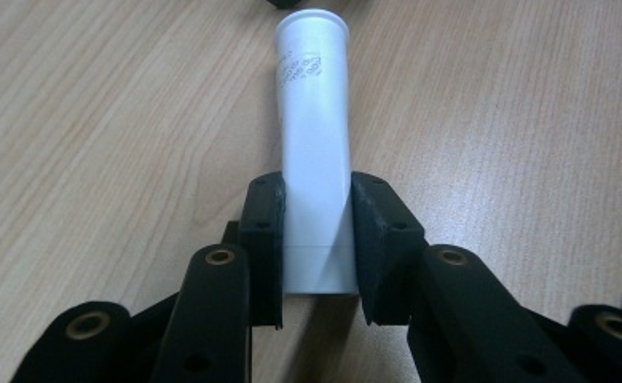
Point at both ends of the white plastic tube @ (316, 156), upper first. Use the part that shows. (310, 9) and (321, 293)
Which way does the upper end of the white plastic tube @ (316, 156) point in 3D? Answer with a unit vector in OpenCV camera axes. [-0.03, -0.98, 0.20]
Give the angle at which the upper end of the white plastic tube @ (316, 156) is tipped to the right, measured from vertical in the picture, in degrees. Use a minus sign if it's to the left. -2
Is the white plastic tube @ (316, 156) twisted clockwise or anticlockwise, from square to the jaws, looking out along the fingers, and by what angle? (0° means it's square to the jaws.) Anticlockwise by 1°
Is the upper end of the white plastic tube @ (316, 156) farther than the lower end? Yes
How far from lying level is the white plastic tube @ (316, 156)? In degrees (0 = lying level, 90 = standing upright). 10°
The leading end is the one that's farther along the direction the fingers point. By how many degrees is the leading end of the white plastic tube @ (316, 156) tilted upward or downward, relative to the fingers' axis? Up by 61°
